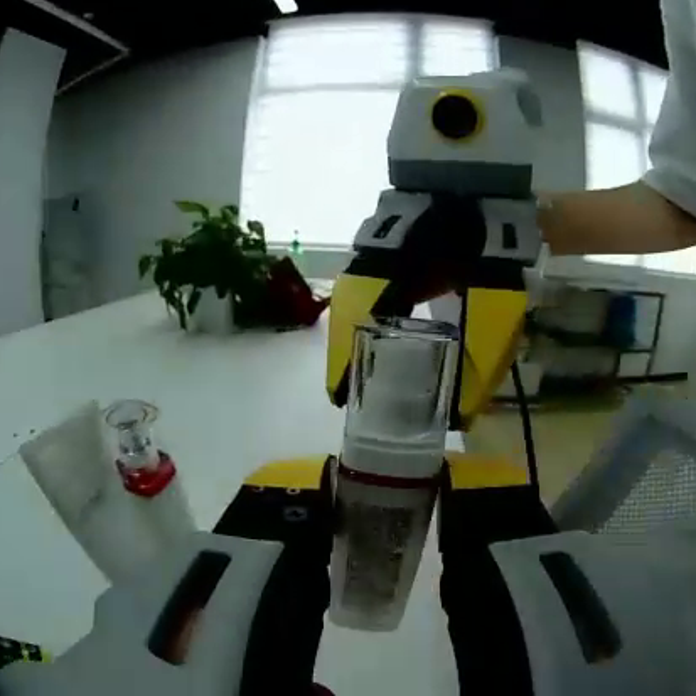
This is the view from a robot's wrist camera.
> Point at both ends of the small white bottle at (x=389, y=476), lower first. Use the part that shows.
(x=364, y=629) and (x=410, y=318)
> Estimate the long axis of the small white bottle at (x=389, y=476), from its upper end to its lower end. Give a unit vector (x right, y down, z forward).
[-0.11, 0.98, 0.13]
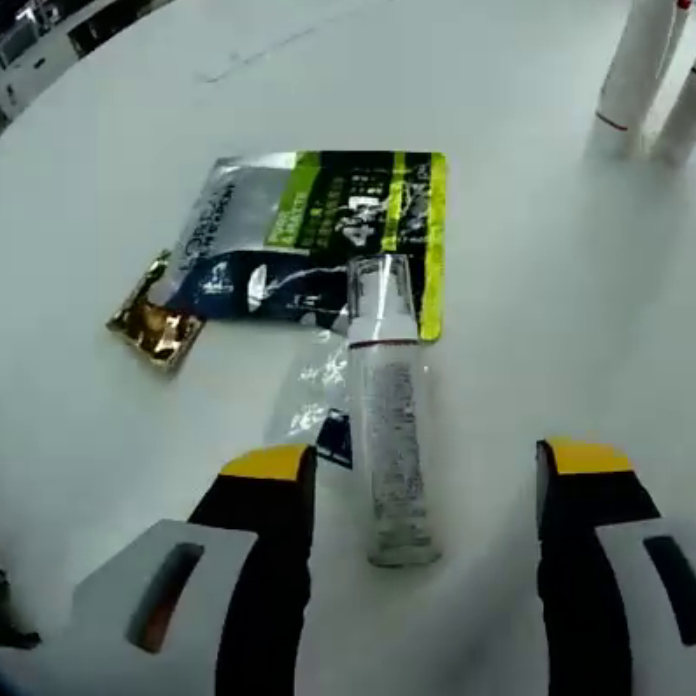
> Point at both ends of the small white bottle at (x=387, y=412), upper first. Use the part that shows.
(x=378, y=255) and (x=400, y=566)
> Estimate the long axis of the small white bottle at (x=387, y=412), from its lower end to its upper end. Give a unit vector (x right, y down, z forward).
[-0.01, -0.93, 0.38]
